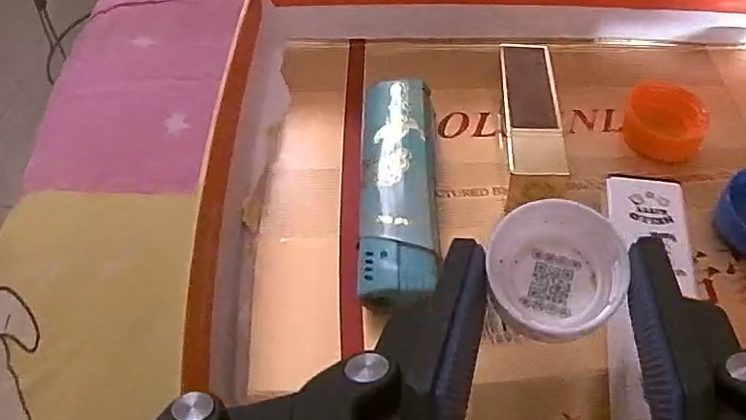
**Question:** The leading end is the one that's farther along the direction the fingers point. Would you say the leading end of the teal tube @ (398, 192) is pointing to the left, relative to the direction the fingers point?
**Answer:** yes

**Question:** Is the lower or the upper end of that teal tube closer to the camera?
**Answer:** the lower end

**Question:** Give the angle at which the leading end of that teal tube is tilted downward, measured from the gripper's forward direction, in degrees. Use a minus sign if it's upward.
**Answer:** -29

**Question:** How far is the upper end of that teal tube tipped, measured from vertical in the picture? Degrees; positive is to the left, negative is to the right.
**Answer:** 0

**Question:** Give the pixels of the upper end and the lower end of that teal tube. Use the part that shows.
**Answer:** (400, 79) and (400, 305)

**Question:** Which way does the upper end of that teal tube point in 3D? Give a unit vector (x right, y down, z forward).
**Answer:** x=0.03, y=-0.81, z=0.59

